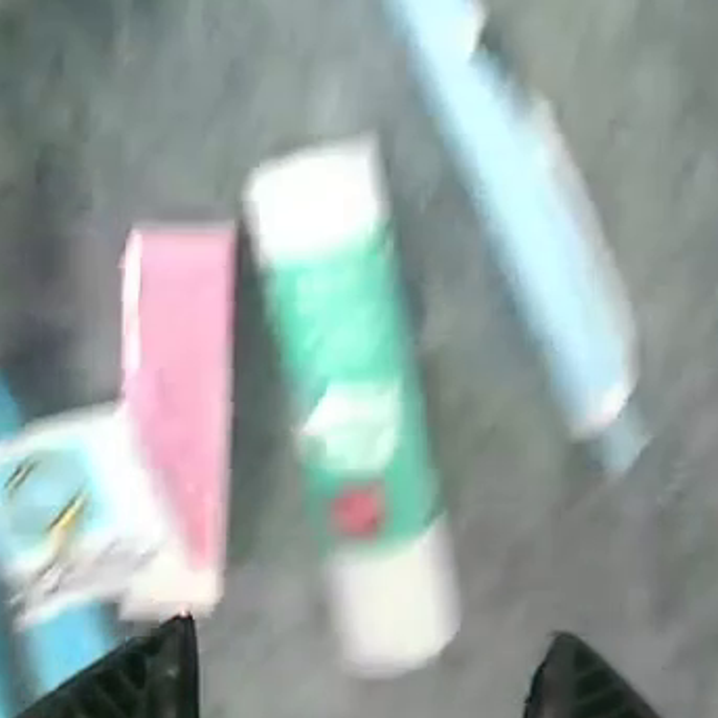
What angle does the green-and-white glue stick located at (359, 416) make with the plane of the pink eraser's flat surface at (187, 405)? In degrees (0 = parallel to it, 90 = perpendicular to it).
0 degrees
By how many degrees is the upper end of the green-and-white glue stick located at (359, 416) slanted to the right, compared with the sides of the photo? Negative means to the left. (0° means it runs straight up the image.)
-12
